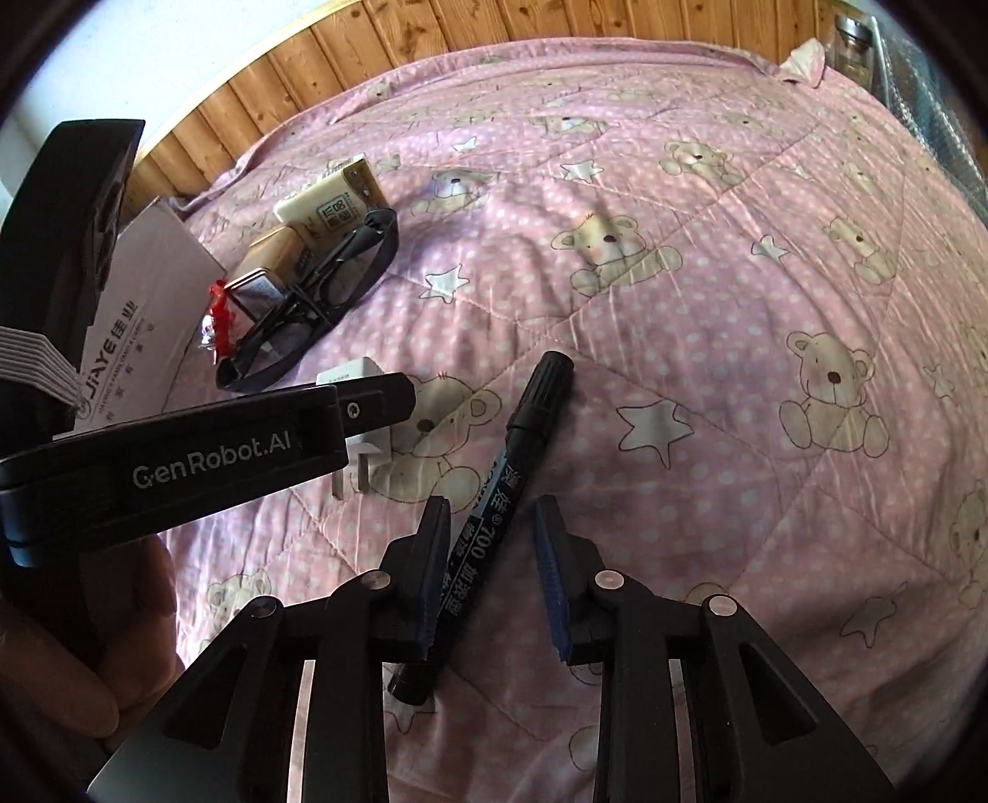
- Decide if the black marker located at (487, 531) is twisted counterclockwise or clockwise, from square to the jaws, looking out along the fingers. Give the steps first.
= Ends: upper (557, 352); lower (411, 705)
Axis, lower to upper (right, down, forward): (0.37, -0.86, 0.36)
Fingers: (-0.01, -0.24, 0.97)
Result: CW
